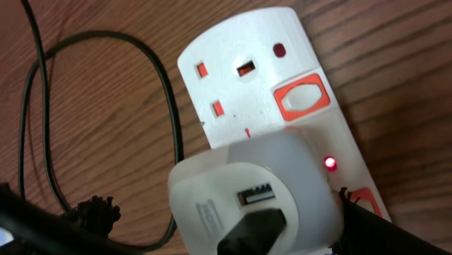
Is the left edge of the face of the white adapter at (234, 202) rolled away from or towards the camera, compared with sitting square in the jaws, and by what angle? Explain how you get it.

Normal (right, down, forward): x=-0.43, y=0.11, z=-0.90
Line between the fingertips: x=1.00, y=0.01, z=0.00
Result: 25° away

